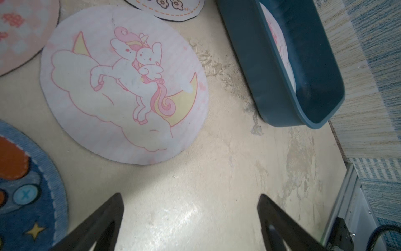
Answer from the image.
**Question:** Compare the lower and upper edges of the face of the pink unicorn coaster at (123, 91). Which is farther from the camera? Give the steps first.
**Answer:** Normal (right, down, forward): [0.52, -0.17, -0.84]
Result: upper

